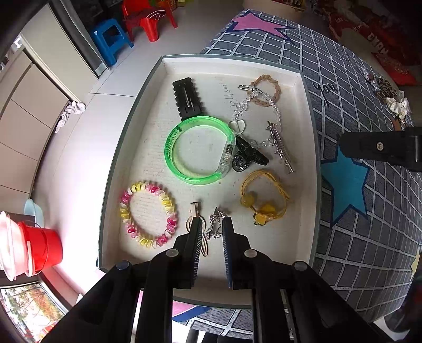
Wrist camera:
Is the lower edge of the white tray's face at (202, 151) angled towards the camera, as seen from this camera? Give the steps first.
Normal (right, down, forward): [-0.05, -0.27, -0.96]
Result: Yep
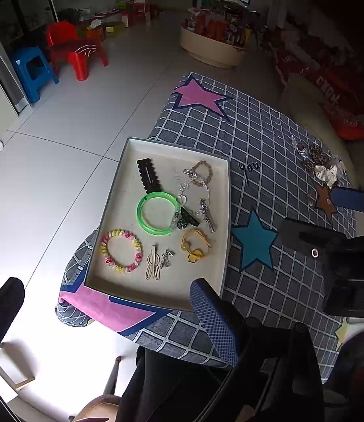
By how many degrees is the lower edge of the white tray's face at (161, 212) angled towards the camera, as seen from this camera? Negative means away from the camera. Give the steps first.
Normal (right, down, forward): [0.21, -0.39, -0.89]
Result: 23
